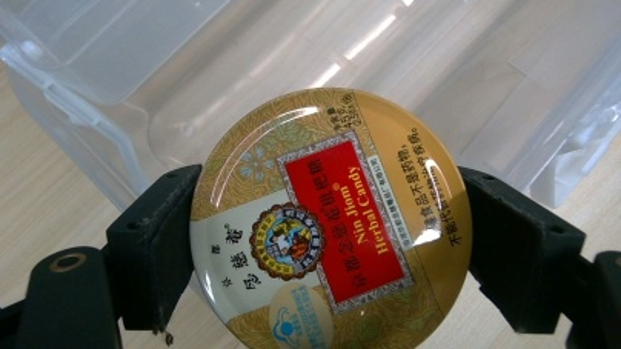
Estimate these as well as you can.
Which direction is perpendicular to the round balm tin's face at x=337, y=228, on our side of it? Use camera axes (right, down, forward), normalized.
(0.05, -0.06, -1.00)
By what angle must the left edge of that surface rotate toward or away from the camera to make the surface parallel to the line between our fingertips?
0 degrees
